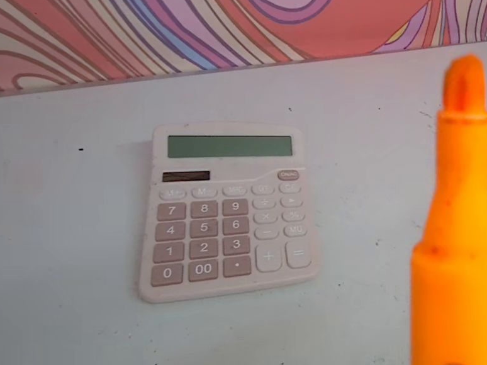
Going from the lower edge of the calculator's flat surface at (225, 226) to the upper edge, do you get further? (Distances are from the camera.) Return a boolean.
true
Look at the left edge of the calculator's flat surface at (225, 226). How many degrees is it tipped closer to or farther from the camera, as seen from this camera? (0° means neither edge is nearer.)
farther from the camera by 4°
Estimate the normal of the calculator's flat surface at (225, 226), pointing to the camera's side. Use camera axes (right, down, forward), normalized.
[-0.02, -0.65, -0.76]
